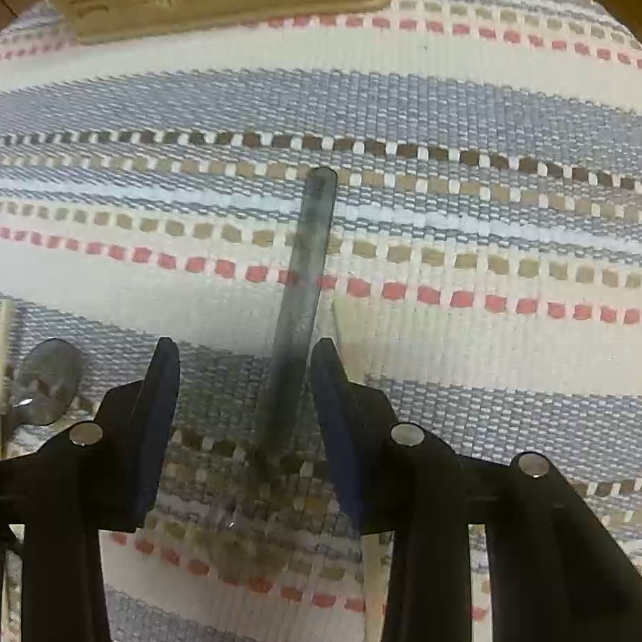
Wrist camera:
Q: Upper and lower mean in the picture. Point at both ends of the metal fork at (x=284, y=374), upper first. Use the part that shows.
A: (x=328, y=167) and (x=229, y=575)
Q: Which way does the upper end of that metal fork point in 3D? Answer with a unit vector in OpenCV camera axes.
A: x=0.21, y=-0.98, z=0.04
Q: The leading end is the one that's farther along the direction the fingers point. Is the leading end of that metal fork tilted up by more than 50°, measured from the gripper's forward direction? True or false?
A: true
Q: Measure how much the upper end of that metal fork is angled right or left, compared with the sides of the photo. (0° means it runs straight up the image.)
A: right by 14°
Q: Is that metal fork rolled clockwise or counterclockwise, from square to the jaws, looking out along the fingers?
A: clockwise
